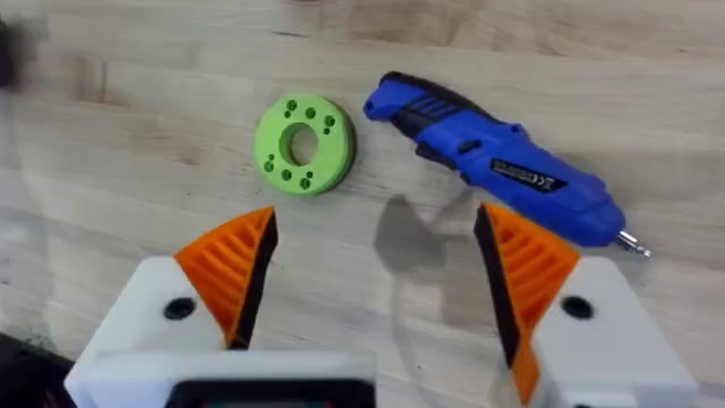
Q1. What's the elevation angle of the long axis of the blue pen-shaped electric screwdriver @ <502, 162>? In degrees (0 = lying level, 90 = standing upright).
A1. 1 degree

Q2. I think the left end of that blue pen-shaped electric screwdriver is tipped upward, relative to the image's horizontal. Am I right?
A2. Yes

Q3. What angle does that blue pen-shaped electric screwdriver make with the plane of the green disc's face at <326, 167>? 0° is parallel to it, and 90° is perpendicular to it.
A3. 1 degree

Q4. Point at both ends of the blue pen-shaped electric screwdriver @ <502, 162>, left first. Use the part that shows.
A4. <378, 81> and <647, 258>

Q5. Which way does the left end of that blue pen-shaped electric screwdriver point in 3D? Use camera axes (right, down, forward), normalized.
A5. [-0.77, -0.59, 0.25]

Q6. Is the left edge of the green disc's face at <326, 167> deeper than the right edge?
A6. Yes

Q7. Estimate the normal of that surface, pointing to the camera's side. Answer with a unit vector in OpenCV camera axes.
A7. [-0.30, 0.02, -0.95]

